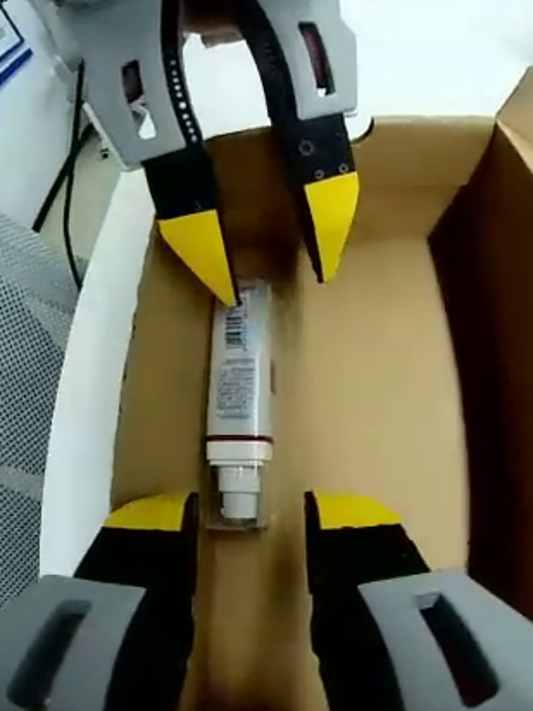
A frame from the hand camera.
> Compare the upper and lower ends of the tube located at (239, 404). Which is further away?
Upper.
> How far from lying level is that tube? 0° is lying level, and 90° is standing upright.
3 deg.
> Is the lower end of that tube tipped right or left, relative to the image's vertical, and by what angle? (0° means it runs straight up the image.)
Left by 3 deg.
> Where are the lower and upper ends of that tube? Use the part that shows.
(234, 527) and (245, 281)
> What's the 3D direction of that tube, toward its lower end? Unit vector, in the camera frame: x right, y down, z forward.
x=-0.02, y=0.95, z=-0.32
